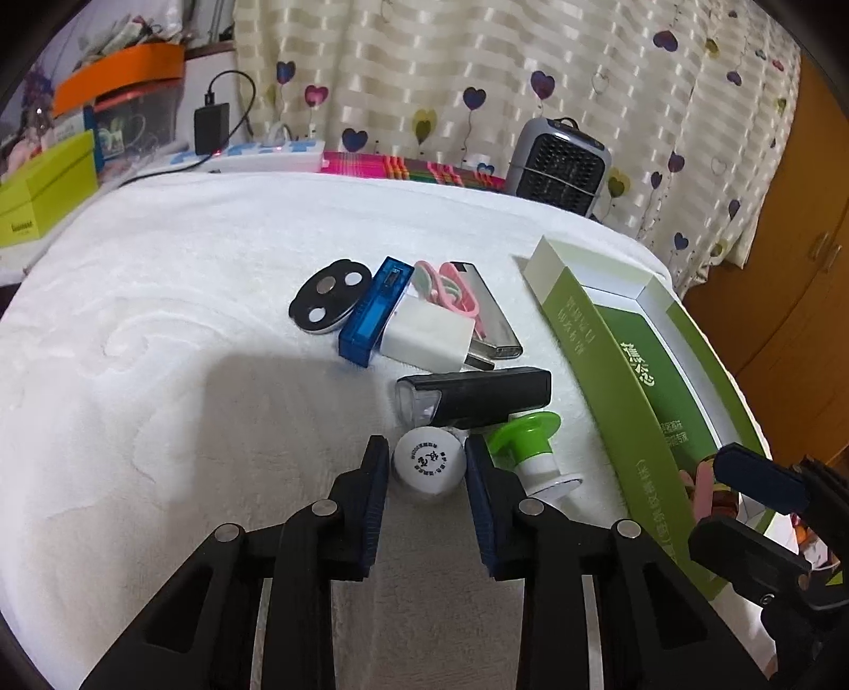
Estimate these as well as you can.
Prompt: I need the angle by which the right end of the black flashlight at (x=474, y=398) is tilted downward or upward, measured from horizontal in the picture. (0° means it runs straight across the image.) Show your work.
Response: Ends: right (x=553, y=388); left (x=395, y=406)
Result: Upward by 7 degrees

